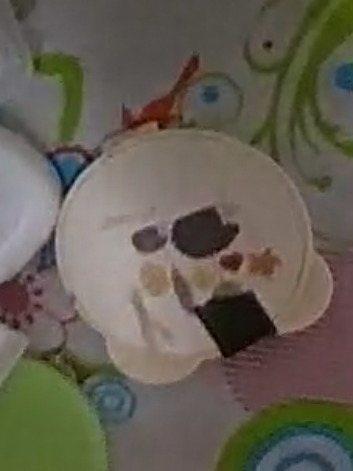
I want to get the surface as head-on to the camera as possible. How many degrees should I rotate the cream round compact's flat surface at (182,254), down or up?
Turn it 8° up
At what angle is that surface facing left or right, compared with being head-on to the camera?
3° left
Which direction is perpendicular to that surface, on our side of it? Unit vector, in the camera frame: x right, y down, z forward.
x=-0.06, y=0.12, z=-0.99
